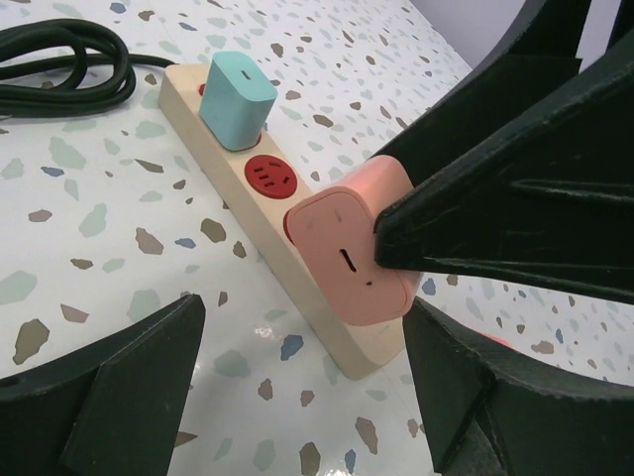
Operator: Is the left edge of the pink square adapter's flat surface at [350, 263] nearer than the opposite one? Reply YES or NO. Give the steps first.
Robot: Normal (right, down, forward): x=-0.39, y=0.40, z=-0.83
Result: NO
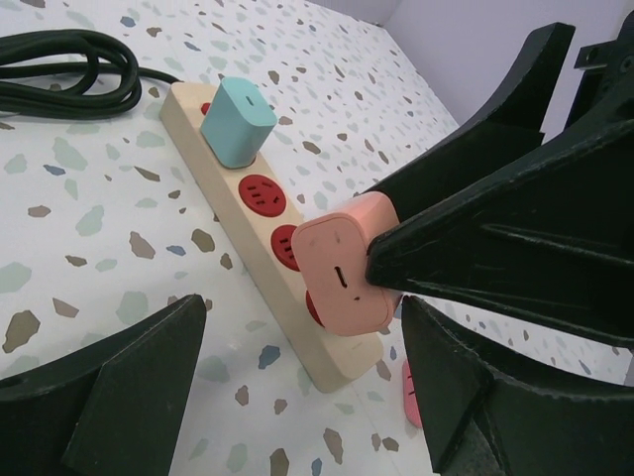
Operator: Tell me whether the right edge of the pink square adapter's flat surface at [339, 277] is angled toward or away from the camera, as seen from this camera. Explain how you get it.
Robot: Normal (right, down, forward): x=-0.37, y=0.30, z=-0.88
Result: Toward the camera.
